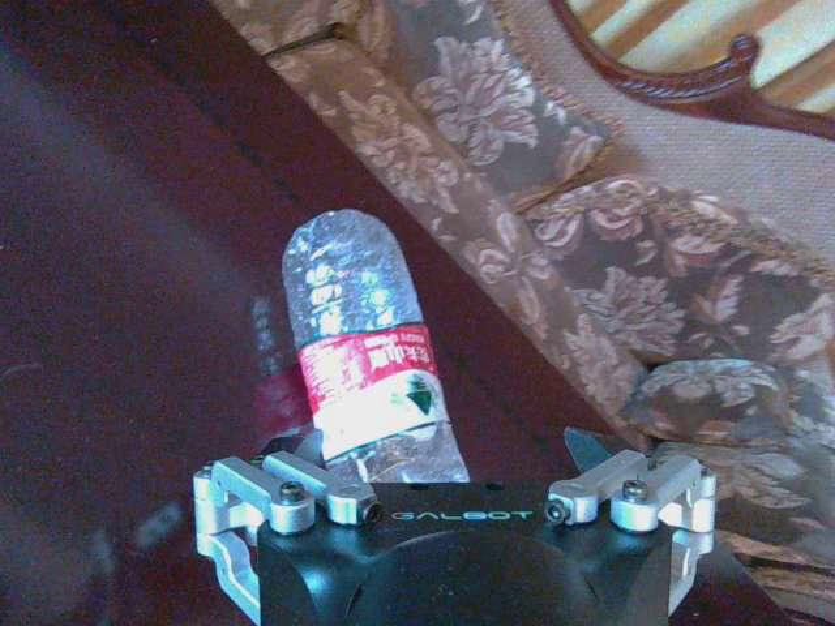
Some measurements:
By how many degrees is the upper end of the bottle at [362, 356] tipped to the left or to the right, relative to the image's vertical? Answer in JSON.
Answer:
{"direction": "left", "degrees": 16}
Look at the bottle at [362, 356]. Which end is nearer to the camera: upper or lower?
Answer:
The lower end.
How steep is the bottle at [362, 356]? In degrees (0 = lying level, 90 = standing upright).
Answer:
3 degrees.
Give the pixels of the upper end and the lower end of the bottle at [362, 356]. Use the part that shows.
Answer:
[322, 213] and [404, 502]
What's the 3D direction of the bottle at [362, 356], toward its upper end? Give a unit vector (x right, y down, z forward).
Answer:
(-0.30, -0.90, 0.33)
